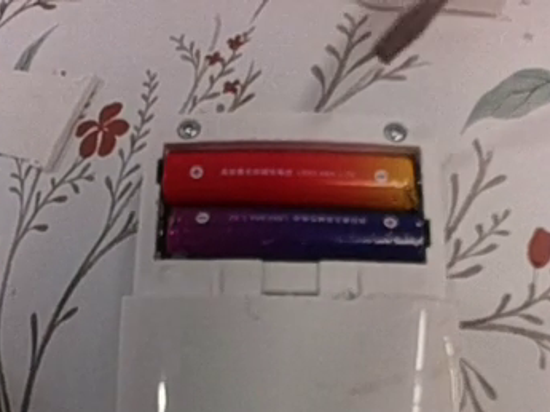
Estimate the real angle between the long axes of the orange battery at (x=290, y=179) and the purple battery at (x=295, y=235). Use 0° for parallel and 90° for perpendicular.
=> 2°.
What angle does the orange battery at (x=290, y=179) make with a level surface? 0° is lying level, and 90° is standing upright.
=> 9°.
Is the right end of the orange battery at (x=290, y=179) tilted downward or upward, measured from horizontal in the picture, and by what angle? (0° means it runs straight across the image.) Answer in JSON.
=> {"direction": "down", "degrees": 1}
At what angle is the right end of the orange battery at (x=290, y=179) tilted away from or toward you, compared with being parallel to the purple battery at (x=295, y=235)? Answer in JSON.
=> {"direction": "away", "degrees": 2}
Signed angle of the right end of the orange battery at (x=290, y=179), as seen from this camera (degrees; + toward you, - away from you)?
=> 0
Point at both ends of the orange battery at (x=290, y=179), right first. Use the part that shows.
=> (x=419, y=185) and (x=161, y=180)
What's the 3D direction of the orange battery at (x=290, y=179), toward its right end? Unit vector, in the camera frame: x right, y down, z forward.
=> (1.00, 0.01, -0.02)
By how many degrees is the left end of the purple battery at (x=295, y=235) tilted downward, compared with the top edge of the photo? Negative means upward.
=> -3
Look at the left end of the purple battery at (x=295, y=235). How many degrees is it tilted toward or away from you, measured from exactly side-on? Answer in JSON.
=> {"direction": "away", "degrees": 1}
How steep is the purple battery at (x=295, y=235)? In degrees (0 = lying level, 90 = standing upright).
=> 8°.
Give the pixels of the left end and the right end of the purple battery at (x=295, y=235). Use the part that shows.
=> (x=165, y=232) and (x=426, y=244)
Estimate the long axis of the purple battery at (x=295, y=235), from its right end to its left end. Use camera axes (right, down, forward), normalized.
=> (-1.00, -0.04, 0.05)
